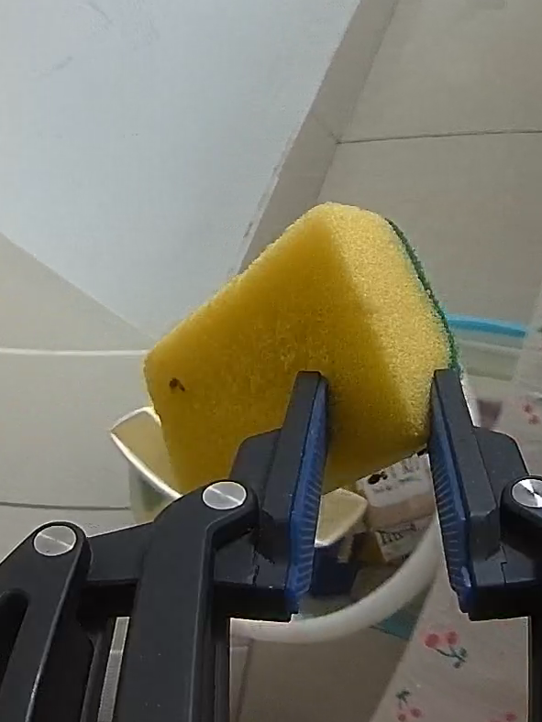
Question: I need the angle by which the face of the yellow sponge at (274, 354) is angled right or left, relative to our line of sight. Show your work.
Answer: Normal (right, down, forward): x=-0.68, y=0.04, z=-0.73
Result: 42 degrees left

